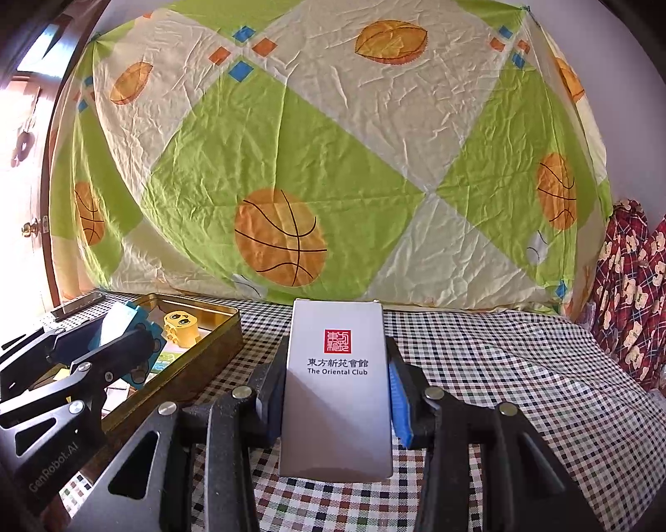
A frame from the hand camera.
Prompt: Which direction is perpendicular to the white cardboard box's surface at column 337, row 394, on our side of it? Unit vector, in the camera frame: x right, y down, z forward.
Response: [0.01, -0.64, -0.77]

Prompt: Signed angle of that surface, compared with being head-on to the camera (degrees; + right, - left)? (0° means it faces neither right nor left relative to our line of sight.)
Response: 1

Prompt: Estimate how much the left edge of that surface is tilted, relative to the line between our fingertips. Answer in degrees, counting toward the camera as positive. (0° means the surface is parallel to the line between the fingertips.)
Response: 1

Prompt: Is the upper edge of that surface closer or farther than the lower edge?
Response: Farther.

